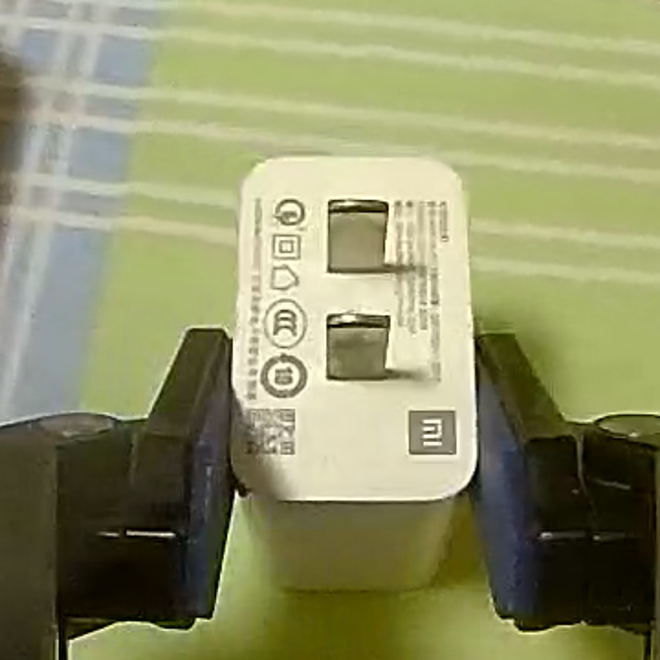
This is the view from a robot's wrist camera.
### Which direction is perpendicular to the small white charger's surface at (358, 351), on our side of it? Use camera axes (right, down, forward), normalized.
(-0.01, -0.32, -0.95)

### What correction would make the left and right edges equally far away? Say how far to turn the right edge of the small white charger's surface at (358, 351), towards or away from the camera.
0°

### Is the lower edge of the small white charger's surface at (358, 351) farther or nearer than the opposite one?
nearer

